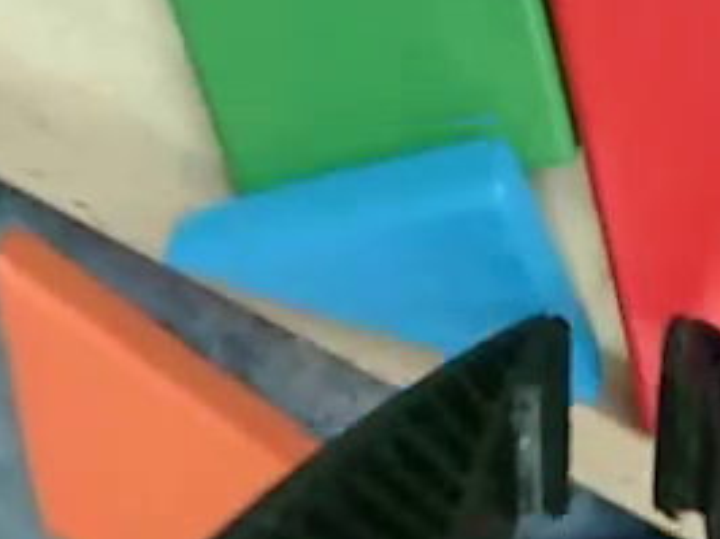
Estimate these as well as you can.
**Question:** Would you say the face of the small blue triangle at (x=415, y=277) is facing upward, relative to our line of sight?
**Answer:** nope

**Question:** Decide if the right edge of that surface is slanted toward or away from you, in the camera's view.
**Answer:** toward

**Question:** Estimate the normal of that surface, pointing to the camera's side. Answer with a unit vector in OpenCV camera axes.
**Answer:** x=-0.17, y=0.75, z=-0.64

